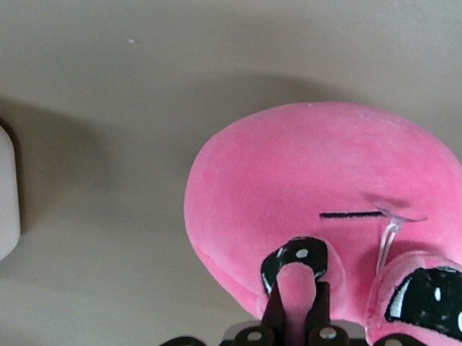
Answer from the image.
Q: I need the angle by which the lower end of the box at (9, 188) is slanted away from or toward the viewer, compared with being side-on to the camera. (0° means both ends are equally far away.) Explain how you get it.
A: Ends: lower (10, 259); upper (7, 119)
Axis, upper to lower (right, down, forward): x=-0.07, y=0.97, z=0.23
Result: 16 degrees away
